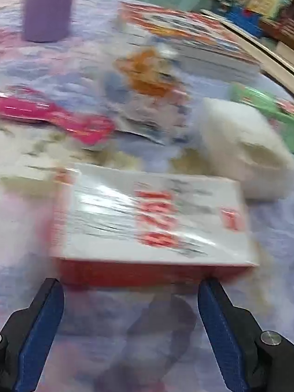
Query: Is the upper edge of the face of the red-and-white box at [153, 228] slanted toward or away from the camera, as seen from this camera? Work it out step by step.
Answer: Normal (right, down, forward): [0.20, -0.60, -0.78]
Result: away
